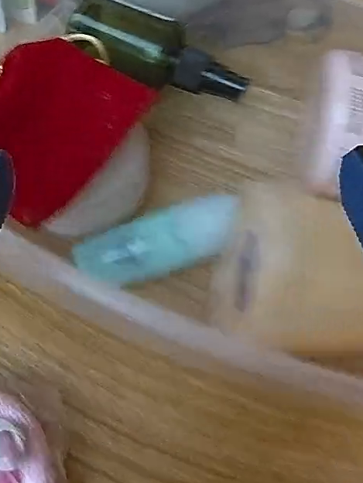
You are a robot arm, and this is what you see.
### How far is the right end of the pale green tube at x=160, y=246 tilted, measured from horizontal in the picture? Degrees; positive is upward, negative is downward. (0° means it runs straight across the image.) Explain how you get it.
Ends: right x=246, y=221; left x=73, y=267
Result: 15

